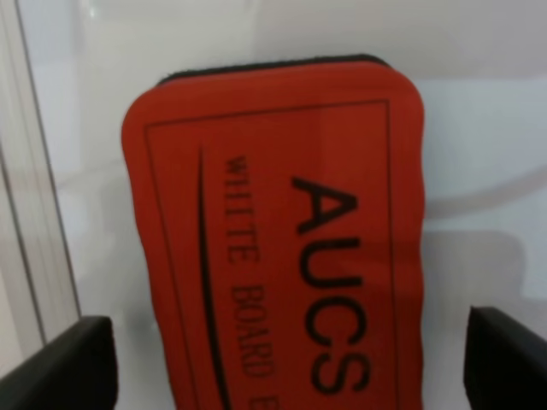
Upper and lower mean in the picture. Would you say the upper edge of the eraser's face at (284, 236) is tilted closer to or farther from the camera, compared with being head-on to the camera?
closer

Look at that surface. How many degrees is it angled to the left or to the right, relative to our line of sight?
left by 1 degree

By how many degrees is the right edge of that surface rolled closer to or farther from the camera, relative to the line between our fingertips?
closer by 3 degrees

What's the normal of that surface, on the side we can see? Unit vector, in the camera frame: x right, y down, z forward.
(-0.03, 0.32, -0.95)

